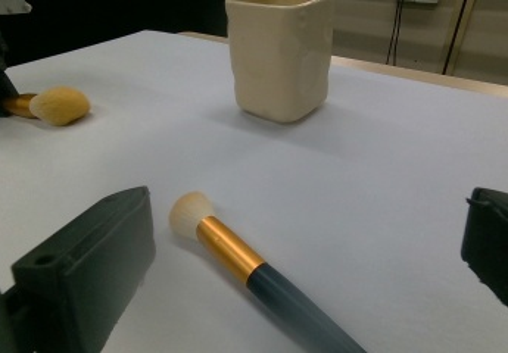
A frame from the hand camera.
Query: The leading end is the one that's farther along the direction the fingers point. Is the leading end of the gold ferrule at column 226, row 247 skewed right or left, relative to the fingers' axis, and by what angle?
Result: 47 degrees left
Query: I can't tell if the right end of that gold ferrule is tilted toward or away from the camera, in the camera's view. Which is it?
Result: toward
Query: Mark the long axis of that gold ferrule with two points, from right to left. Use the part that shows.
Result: column 253, row 273 and column 200, row 221
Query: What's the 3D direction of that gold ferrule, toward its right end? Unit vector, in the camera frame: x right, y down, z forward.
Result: (0.66, 0.49, -0.57)
